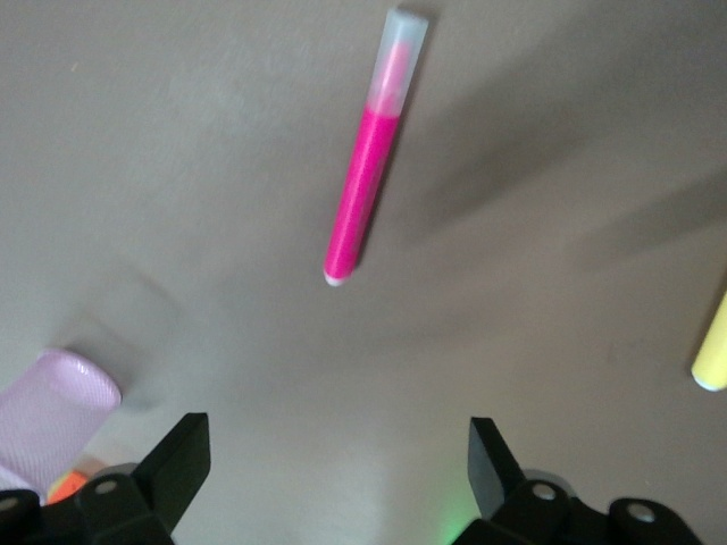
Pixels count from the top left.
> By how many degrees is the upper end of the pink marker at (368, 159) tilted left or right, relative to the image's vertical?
right by 16°
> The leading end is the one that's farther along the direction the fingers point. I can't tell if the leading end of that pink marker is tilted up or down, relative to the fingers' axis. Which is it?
down
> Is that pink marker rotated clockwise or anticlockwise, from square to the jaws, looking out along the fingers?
clockwise
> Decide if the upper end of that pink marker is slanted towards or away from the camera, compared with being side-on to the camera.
towards
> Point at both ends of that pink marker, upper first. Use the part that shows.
(411, 13) and (331, 285)
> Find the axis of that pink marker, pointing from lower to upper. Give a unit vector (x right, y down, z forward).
(0.26, -0.74, -0.62)
